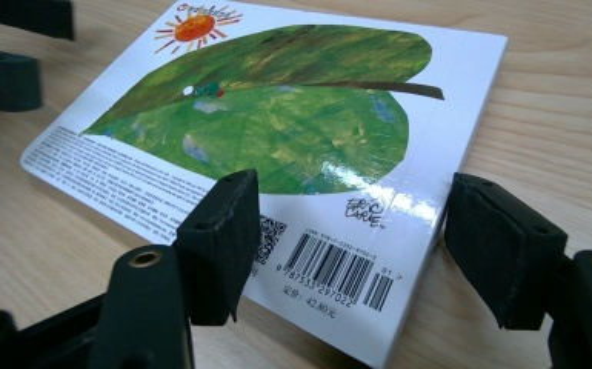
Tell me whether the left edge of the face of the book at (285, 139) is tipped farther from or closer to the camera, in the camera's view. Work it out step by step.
Normal (right, down, forward): (-0.27, -0.48, -0.84)
Result: farther
